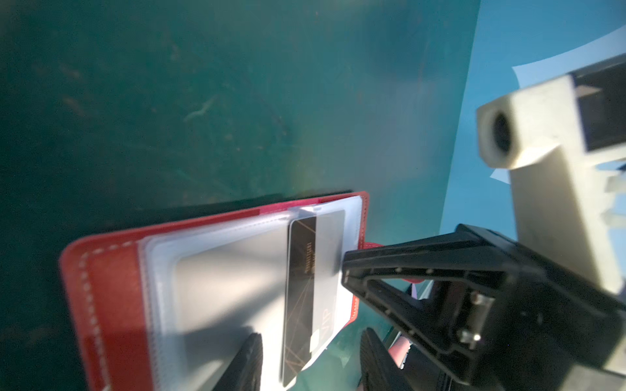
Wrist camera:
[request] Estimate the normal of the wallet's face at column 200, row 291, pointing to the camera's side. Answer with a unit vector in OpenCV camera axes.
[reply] x=0.75, y=0.12, z=-0.65
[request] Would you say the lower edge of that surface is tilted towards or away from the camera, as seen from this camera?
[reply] away
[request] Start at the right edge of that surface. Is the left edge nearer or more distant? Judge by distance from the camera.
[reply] nearer
